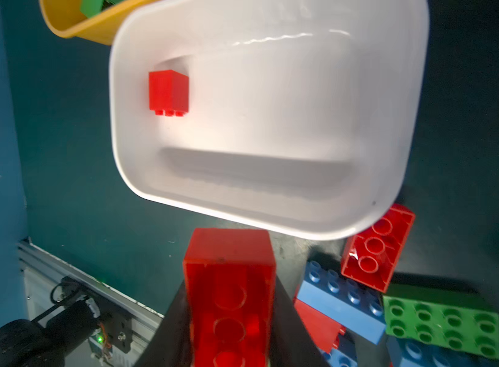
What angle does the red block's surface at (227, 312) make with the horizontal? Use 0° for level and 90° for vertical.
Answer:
22 degrees.
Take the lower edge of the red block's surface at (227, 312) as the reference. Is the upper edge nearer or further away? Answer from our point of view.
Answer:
Nearer.
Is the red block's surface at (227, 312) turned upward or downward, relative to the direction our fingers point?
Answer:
Up.
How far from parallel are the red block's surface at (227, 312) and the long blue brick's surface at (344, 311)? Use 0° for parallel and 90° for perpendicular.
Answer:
22 degrees.
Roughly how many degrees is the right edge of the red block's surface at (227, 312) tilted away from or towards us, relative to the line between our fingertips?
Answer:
5 degrees towards.
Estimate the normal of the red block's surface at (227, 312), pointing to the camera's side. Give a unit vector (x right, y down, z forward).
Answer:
(0.04, 0.26, -0.97)
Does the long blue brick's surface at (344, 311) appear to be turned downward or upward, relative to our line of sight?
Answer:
Down.
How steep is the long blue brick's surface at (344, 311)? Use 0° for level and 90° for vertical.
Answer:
3 degrees.
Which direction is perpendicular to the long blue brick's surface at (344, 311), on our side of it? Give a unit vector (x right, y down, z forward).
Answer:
(-0.34, 0.24, -0.91)
